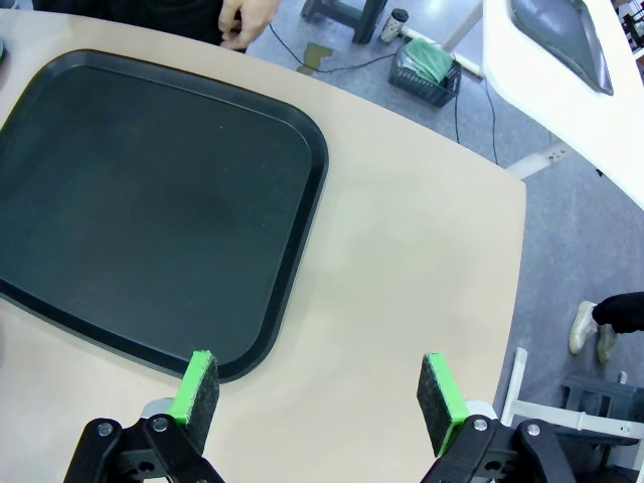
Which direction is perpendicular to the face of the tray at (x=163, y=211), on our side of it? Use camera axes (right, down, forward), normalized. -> x=0.24, y=-0.20, z=-0.95
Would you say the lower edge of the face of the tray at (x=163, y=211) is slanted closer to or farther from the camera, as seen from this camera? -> closer
